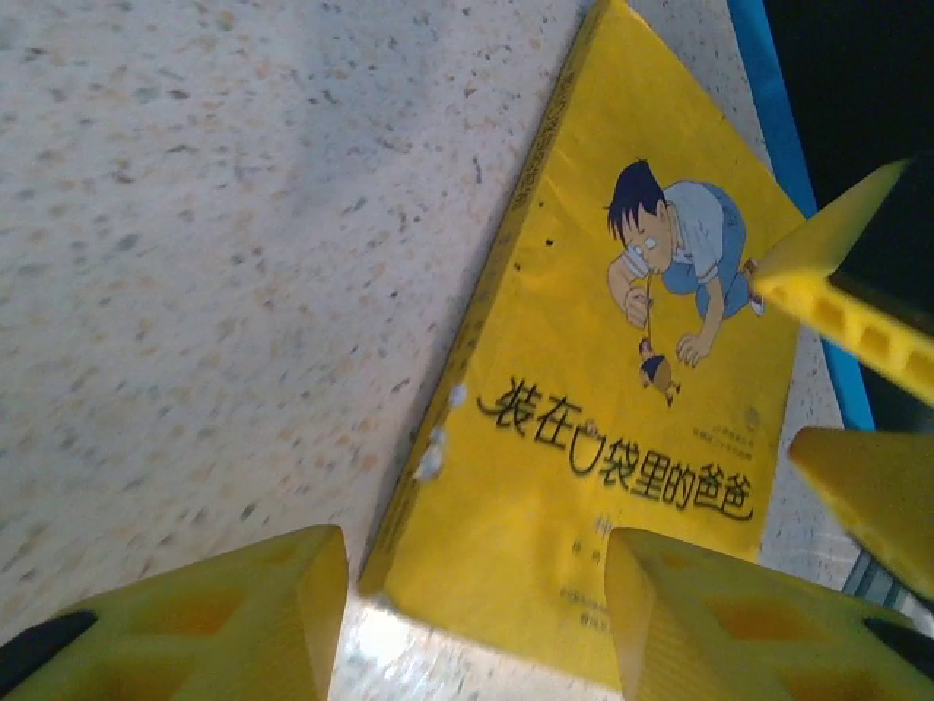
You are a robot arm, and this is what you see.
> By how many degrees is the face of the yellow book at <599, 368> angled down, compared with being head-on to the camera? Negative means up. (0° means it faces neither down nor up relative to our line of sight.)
-9
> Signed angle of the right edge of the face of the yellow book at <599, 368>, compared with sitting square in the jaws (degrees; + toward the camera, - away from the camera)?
-36
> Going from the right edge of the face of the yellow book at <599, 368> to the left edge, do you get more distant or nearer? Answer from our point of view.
Nearer
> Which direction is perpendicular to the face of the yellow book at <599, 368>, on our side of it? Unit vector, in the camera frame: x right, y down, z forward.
x=0.57, y=-0.12, z=-0.81
